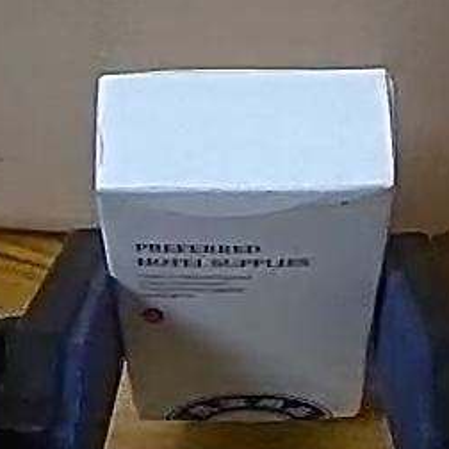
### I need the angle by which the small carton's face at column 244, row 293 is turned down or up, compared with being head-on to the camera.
Down by 54°.

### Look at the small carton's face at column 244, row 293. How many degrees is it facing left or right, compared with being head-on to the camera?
Right by 1°.

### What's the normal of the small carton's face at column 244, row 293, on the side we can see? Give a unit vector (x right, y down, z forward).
(0.00, 0.78, -0.63)

